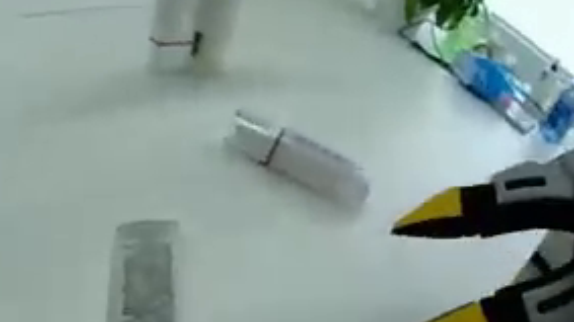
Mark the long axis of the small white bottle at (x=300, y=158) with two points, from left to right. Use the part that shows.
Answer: (x=231, y=125) and (x=367, y=194)
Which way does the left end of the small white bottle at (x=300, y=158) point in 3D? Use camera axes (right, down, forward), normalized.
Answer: x=-0.90, y=-0.43, z=0.02
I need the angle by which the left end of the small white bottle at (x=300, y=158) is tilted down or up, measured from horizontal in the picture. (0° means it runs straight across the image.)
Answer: 27° up
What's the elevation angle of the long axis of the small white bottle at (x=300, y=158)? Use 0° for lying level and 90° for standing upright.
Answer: 0°
